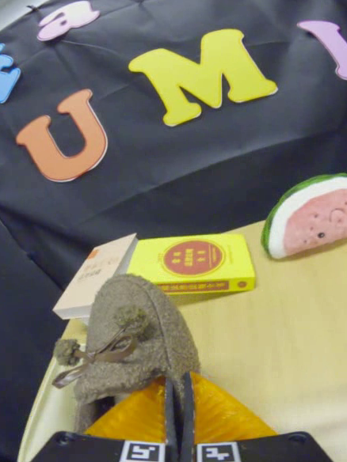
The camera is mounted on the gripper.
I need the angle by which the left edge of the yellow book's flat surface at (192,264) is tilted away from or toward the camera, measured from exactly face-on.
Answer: away by 8°
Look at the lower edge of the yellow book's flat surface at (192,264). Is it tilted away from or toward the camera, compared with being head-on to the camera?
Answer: toward
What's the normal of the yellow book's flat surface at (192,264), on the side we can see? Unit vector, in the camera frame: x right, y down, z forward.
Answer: (-0.14, -0.83, -0.55)
